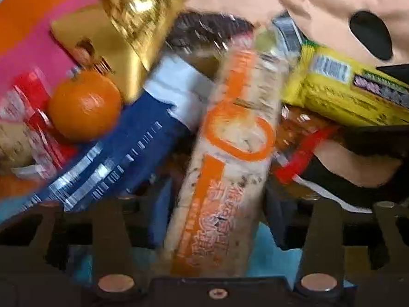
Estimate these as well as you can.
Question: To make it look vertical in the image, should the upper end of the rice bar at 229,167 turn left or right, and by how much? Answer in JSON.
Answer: {"turn": "left", "degrees": 14}

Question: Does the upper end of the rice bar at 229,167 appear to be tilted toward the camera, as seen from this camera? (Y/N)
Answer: N

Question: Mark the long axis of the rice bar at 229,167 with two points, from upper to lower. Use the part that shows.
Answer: 257,51 and 200,283

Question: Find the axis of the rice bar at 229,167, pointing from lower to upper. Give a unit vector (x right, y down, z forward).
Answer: [0.25, -0.89, 0.37]

